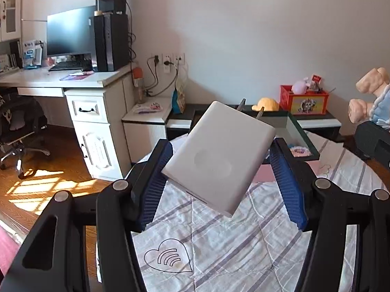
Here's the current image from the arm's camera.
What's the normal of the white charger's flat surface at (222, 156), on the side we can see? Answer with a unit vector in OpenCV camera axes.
x=-0.10, y=-0.40, z=-0.91
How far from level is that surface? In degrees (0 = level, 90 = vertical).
34°.
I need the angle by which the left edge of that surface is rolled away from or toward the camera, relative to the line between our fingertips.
Away by 1°.
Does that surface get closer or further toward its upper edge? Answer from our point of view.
Further.
